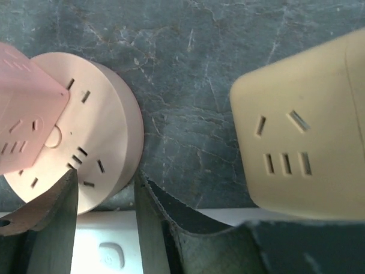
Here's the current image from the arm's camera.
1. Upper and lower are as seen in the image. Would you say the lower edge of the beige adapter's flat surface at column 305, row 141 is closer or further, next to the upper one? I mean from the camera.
Further
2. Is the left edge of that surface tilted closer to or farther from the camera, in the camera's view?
Farther
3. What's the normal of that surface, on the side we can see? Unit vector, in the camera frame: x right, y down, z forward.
x=-0.78, y=0.17, z=-0.61
